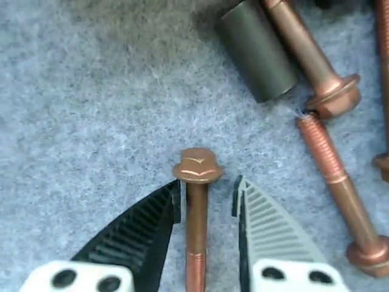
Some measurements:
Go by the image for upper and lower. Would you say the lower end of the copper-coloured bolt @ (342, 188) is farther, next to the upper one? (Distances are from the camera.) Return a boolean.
True
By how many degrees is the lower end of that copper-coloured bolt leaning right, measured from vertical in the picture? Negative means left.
26
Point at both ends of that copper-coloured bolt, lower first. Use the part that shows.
(383, 276) and (305, 115)
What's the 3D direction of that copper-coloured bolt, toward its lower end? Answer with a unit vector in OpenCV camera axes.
(0.48, 0.87, 0.11)
